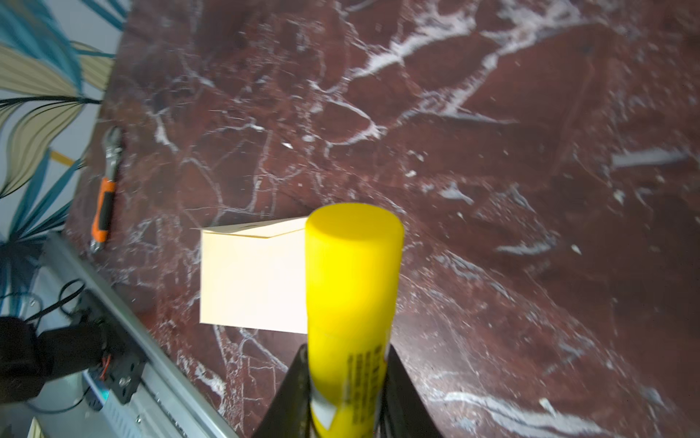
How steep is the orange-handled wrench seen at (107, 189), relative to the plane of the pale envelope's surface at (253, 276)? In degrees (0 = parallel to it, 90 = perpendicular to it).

1°.

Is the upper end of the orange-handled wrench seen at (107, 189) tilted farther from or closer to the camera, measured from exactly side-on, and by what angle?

Farther by 5°.

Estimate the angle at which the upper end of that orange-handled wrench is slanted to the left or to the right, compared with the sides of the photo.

Right by 9°.

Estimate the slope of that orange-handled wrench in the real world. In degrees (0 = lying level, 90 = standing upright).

1°.

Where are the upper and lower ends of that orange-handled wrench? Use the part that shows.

(116, 127) and (97, 252)

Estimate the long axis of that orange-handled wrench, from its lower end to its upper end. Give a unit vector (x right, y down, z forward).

x=0.07, y=-0.99, z=0.08

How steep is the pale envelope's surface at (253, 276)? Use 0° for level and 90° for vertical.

0°.

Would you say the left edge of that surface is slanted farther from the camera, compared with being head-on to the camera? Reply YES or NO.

YES

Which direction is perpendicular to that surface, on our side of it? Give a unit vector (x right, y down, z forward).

x=-0.39, y=-0.09, z=-0.92

